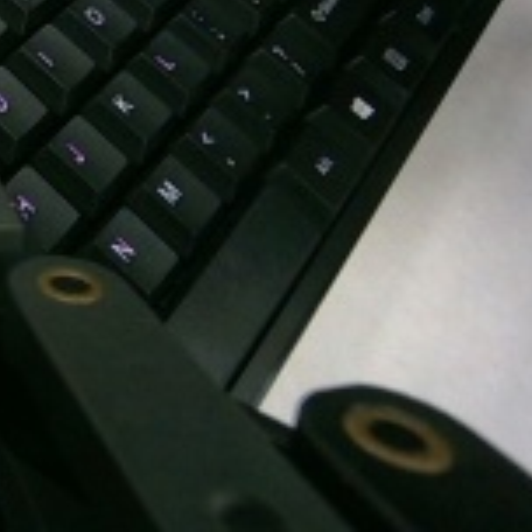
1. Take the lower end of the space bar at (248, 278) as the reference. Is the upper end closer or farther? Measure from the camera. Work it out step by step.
Ends: upper (306, 190); lower (191, 364)
Axis, lower to upper (right, down, forward): (0.40, -0.65, 0.64)
Result: Farther
